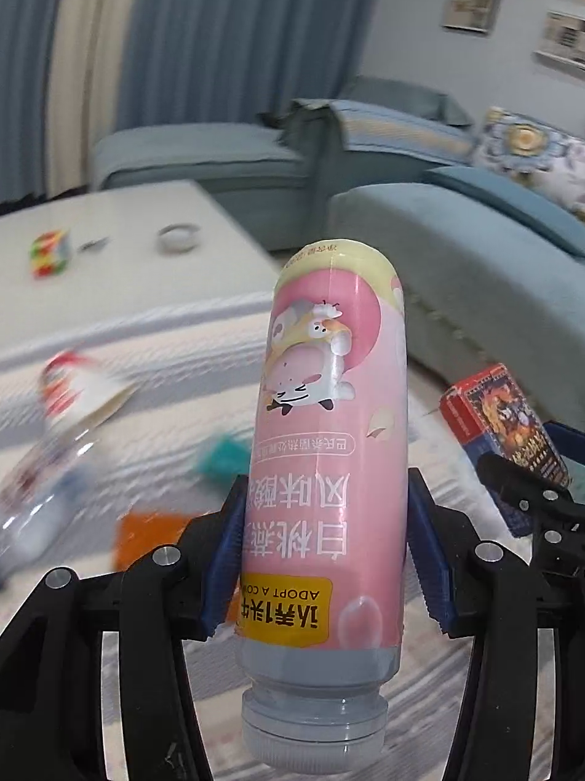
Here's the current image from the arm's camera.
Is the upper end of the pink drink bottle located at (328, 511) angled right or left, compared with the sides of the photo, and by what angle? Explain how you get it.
Ends: upper (347, 240); lower (307, 773)
Result: 4 deg right

